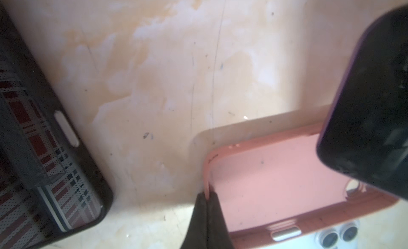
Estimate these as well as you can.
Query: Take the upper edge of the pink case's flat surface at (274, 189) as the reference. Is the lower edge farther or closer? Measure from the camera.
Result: farther
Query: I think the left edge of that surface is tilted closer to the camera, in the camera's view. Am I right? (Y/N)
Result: Y
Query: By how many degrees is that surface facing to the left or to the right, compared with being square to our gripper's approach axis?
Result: to the right by 7 degrees
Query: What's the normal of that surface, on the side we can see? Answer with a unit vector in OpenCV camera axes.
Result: x=0.11, y=0.26, z=-0.96
